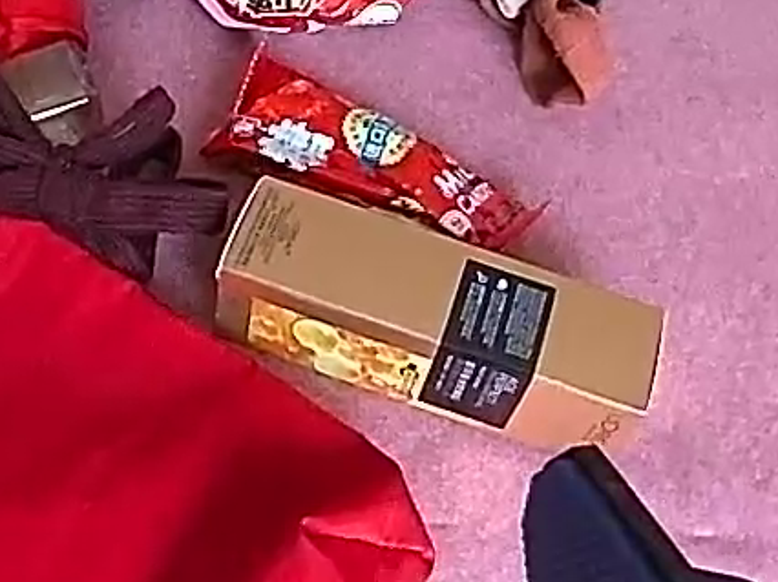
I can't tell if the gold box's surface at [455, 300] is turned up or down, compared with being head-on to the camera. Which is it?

Up.

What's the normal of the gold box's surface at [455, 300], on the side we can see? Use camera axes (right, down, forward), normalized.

[0.15, -0.50, -0.85]

